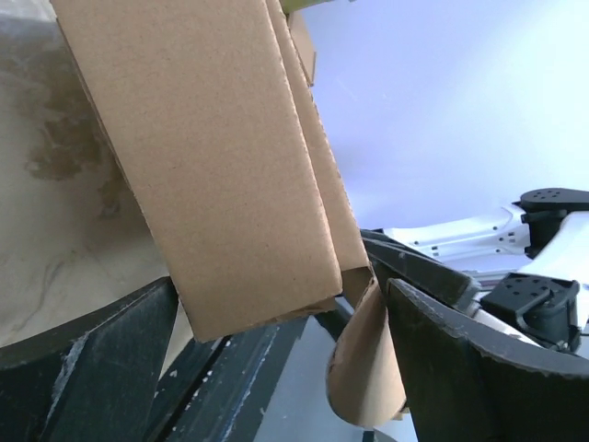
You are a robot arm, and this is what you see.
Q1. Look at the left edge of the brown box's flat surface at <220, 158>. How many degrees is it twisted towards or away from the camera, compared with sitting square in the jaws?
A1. towards the camera by 6 deg

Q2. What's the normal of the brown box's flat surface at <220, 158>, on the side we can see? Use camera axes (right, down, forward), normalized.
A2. x=0.10, y=0.16, z=-0.98

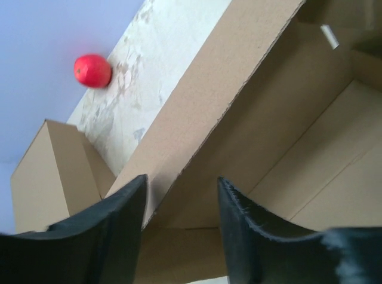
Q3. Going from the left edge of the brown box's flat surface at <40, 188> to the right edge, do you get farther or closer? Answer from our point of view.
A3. closer

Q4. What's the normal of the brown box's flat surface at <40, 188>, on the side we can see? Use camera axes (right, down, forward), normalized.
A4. x=-0.59, y=-0.15, z=-0.79

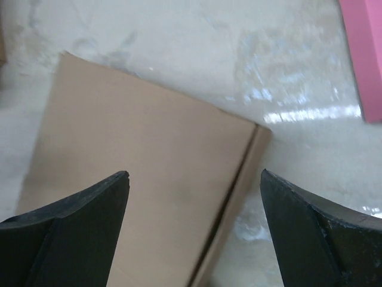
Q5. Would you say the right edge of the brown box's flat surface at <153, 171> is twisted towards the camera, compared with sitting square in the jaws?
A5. yes

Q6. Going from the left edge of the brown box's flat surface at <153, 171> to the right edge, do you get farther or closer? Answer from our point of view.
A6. closer

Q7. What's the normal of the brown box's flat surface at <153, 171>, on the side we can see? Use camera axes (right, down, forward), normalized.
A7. x=-0.43, y=-0.04, z=-0.90

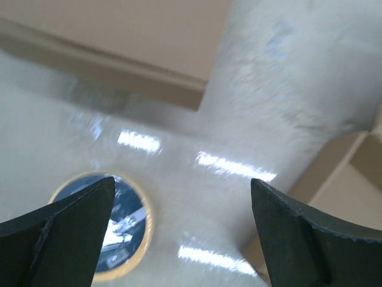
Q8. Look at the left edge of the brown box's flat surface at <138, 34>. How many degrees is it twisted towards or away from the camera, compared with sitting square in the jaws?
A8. towards the camera by 4 deg

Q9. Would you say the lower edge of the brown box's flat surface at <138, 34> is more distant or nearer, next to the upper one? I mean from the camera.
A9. nearer

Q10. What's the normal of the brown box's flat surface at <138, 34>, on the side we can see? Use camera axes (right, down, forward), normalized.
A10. x=0.07, y=-0.14, z=-0.99

